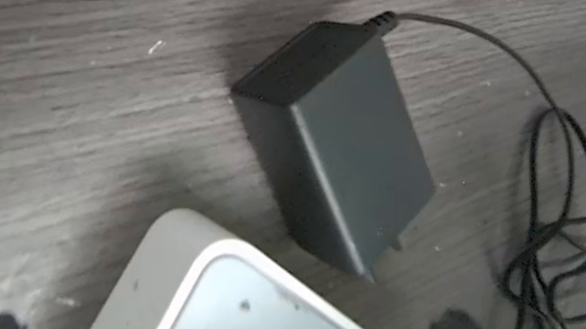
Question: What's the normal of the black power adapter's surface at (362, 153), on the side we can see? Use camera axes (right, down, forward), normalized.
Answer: (0.61, 0.23, -0.76)

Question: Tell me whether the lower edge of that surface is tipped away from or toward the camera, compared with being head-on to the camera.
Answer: away

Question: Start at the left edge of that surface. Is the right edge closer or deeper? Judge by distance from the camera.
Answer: deeper

